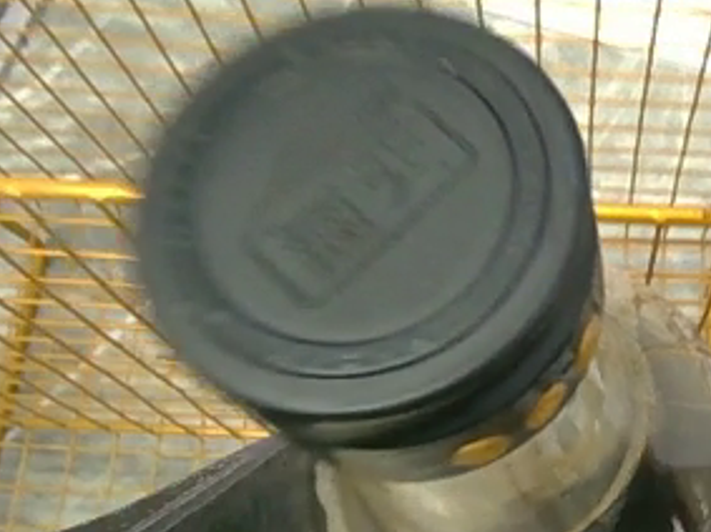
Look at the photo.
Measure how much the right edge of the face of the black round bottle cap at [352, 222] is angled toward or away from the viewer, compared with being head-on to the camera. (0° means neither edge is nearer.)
13 degrees toward
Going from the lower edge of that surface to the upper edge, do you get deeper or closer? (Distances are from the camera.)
deeper
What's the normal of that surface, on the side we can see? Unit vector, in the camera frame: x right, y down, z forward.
x=-0.21, y=-0.36, z=-0.91
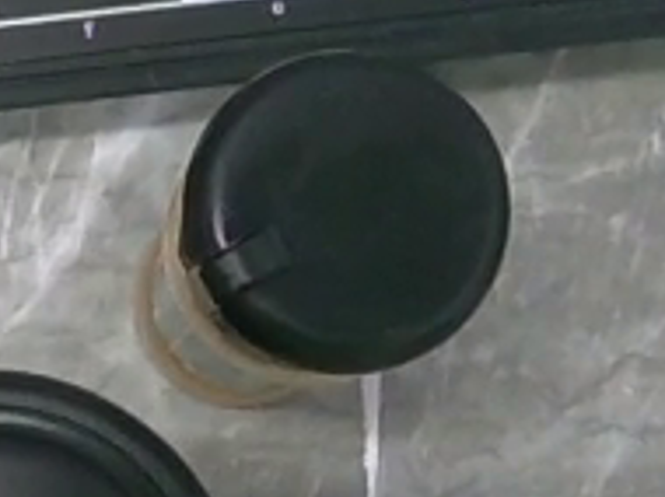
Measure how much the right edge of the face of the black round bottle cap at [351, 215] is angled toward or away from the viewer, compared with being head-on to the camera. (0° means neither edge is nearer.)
13 degrees away
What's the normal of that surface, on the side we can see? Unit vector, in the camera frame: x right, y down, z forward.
x=0.22, y=-0.17, z=-0.96
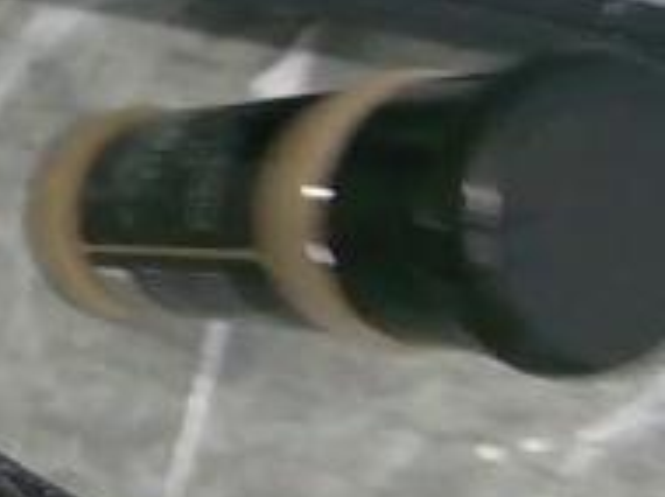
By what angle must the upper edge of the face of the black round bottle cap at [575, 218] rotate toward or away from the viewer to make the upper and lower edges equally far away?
turn it 1 degree toward the viewer
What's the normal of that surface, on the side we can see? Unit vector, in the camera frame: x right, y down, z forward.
x=0.62, y=0.01, z=-0.78
